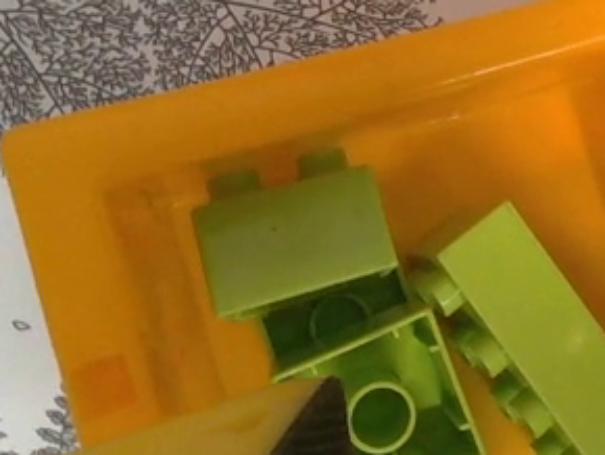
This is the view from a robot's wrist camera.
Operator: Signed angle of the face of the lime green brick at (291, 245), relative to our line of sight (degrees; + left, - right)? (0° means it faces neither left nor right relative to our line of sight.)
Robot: 1
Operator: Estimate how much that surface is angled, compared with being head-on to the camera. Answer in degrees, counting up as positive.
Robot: 10
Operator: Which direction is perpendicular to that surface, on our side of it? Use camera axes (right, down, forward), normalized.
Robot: (0.00, -0.19, -0.98)
